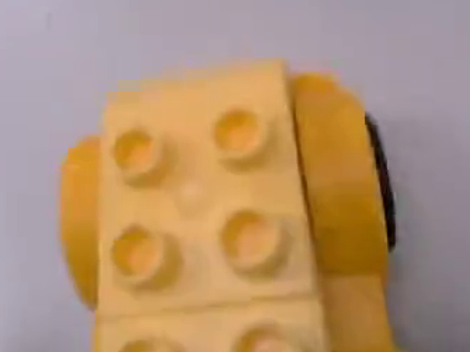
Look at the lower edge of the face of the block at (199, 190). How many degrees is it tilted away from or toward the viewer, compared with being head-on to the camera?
22 deg toward
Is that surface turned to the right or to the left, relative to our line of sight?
Left
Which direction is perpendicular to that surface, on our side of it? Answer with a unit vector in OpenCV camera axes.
[-0.19, -0.38, -0.90]
